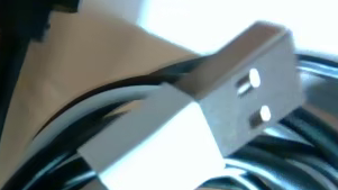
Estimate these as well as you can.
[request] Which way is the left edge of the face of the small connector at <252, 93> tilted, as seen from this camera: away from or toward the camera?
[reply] Toward.
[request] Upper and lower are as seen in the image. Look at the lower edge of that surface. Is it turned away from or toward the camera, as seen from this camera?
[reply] Away.
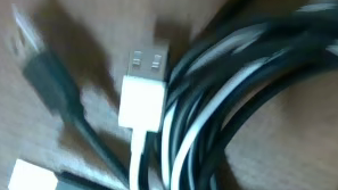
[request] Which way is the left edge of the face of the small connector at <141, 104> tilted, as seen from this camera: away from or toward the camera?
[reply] Away.
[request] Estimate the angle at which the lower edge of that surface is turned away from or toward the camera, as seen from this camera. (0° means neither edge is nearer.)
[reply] 4° away.
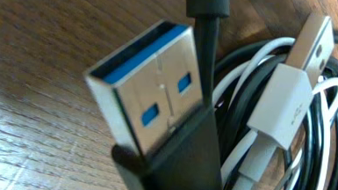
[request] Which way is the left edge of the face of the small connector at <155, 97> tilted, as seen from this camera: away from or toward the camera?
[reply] Toward.
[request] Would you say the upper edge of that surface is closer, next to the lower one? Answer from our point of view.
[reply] Yes.
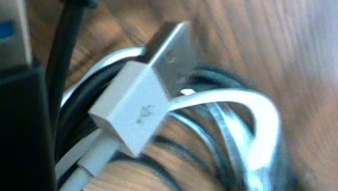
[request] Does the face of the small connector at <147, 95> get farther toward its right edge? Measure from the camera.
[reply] Yes.
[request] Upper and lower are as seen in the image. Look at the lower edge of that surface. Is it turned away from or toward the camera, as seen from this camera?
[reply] Away.
